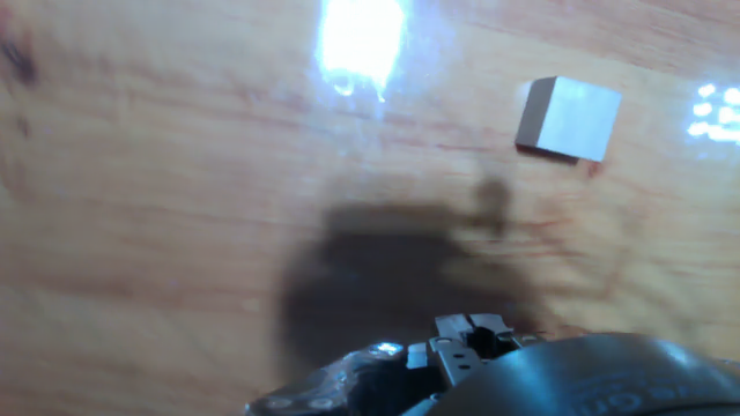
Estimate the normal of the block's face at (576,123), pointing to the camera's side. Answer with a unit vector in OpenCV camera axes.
x=0.04, y=0.18, z=-0.98
